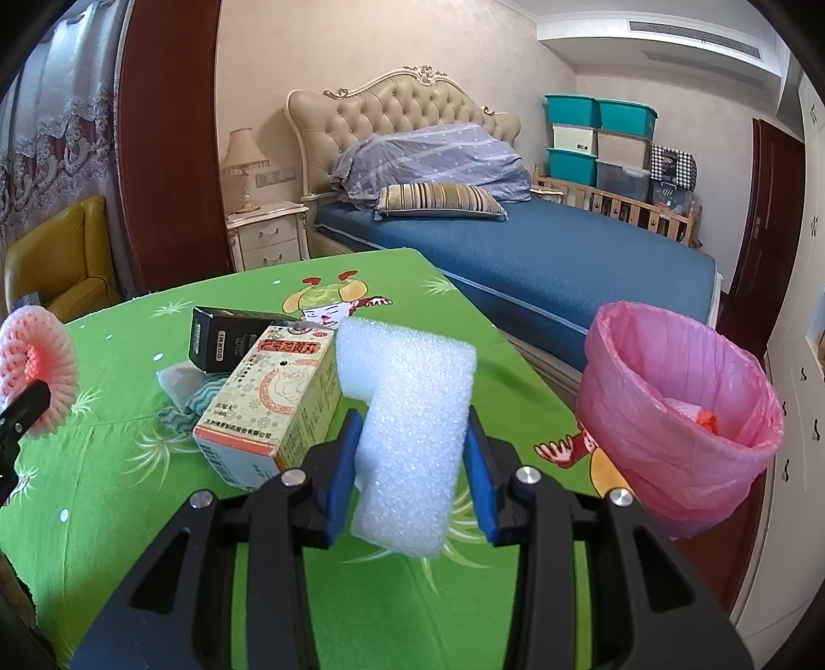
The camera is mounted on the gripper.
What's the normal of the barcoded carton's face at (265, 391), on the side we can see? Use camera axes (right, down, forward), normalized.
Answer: [0.00, -0.83, -0.56]
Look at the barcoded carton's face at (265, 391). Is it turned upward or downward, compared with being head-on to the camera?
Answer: Up.
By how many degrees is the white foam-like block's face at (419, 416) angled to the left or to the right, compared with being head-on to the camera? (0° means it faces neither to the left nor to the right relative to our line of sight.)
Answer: Left by 4 degrees.
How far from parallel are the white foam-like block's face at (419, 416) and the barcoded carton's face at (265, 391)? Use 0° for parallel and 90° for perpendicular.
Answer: 15 degrees.
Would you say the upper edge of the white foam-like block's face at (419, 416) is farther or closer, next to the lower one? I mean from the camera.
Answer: Farther.
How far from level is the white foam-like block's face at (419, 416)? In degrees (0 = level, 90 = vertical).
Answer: 16 degrees.
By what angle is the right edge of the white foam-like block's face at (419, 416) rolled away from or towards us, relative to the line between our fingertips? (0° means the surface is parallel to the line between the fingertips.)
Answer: Towards by 5 degrees.
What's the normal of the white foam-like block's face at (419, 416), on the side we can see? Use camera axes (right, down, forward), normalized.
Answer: [-0.08, -0.66, -0.75]
